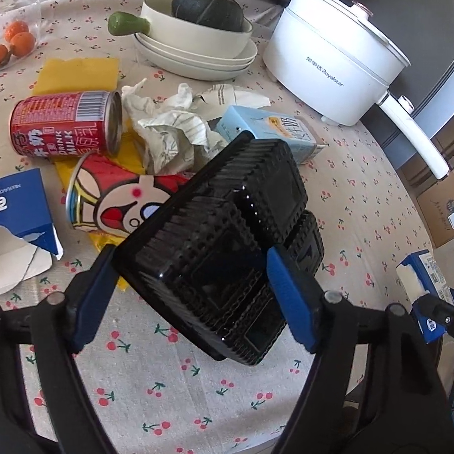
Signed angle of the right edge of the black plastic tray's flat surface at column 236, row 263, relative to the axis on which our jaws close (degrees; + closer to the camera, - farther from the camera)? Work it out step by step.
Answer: Normal (right, down, forward): (0.70, 0.13, -0.71)
Line between the fingertips: (0.99, -0.01, 0.15)
Result: -36
